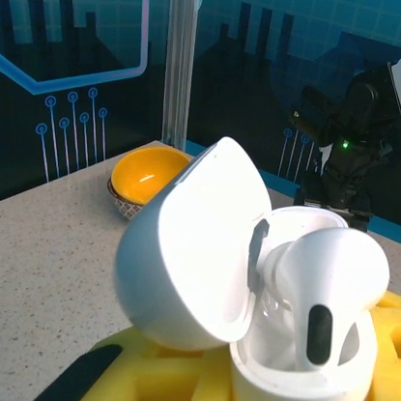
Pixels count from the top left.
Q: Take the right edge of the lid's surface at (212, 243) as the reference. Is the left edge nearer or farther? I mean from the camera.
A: nearer
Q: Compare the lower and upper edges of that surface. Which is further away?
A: the upper edge
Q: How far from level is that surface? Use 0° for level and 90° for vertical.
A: 47 degrees
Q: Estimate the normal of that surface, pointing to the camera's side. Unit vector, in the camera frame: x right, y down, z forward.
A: (0.75, -0.42, -0.51)
